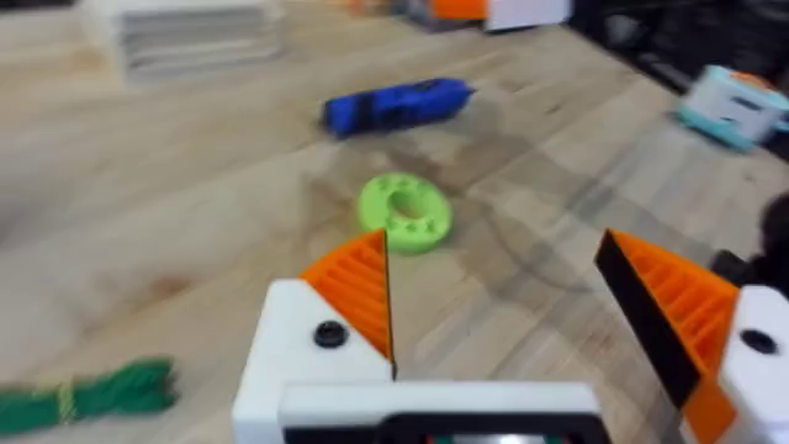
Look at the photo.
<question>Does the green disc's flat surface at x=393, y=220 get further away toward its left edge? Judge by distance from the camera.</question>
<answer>no</answer>
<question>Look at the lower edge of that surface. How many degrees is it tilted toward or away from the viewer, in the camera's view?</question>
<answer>42 deg toward the viewer</answer>
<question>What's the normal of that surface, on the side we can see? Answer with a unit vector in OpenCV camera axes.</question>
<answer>x=0.27, y=-0.64, z=-0.72</answer>
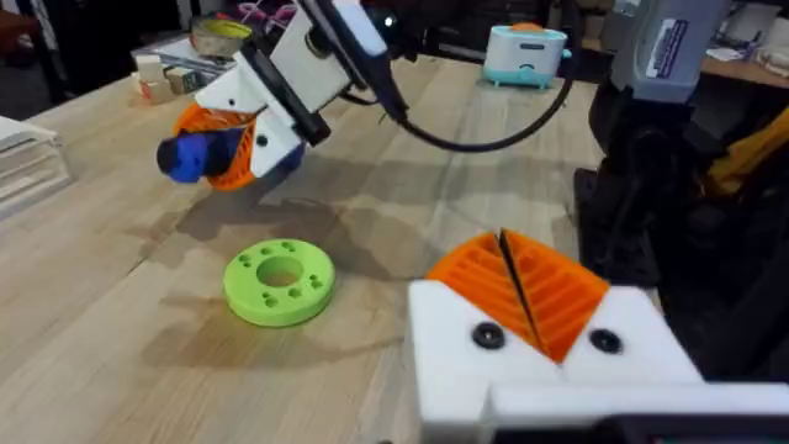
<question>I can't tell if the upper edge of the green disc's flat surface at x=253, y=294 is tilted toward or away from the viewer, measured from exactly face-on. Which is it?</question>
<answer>away from the viewer</answer>
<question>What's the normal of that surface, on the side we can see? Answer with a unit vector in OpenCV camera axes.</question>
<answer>x=0.08, y=-0.79, z=-0.60</answer>
